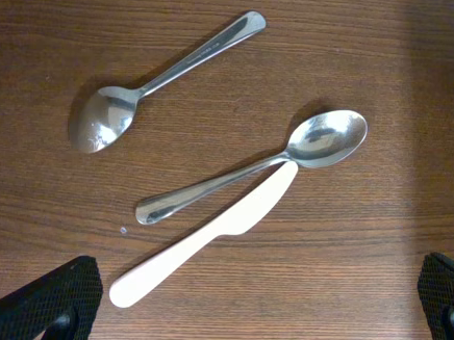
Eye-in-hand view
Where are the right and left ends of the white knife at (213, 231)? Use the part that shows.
(302, 172) and (110, 299)
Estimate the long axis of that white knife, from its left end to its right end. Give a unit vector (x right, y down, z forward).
(0.84, -0.55, -0.02)
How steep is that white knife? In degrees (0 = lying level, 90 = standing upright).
1°
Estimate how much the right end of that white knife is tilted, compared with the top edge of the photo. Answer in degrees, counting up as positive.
34
